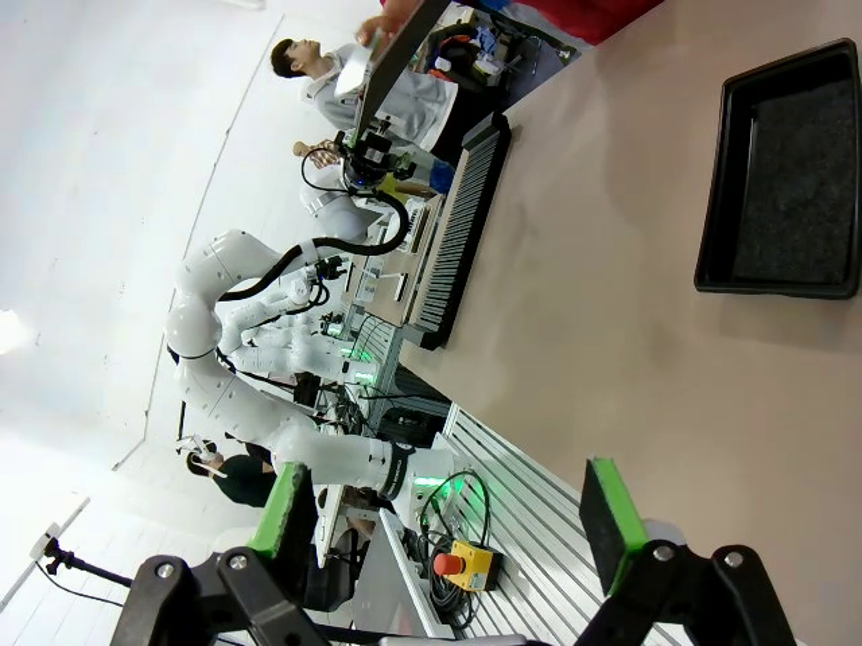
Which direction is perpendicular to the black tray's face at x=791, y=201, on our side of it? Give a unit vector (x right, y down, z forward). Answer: (-0.92, -0.30, -0.24)
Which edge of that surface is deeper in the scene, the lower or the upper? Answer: upper
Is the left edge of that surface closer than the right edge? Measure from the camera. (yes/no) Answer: no
